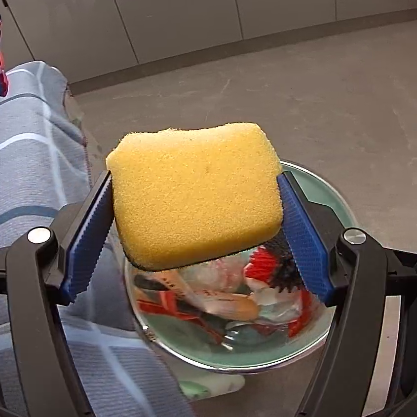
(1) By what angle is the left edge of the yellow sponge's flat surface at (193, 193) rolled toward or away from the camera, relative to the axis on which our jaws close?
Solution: Toward the camera by 5°
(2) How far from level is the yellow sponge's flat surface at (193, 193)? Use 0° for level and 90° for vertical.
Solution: 21°
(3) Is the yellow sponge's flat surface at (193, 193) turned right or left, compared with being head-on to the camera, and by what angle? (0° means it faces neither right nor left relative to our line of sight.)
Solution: Right by 6°
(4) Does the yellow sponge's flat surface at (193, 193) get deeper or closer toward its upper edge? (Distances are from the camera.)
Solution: Deeper
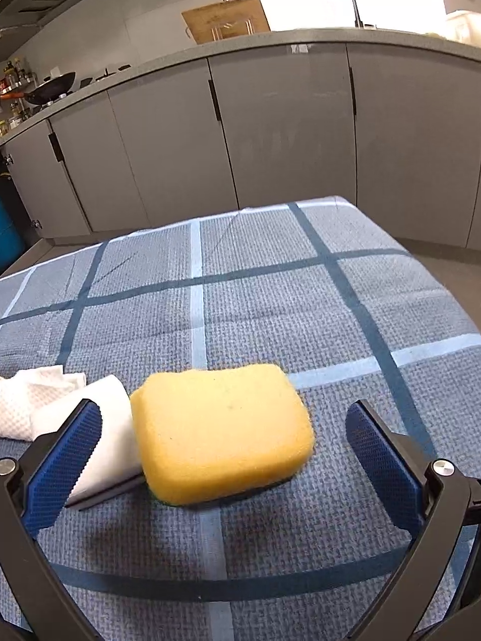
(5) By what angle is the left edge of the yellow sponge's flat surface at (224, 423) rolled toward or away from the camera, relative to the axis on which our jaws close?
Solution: Toward the camera by 1°
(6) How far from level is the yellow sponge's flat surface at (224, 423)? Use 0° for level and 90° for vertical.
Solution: 14°
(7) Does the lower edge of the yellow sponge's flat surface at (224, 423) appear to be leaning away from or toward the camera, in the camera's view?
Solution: Toward the camera
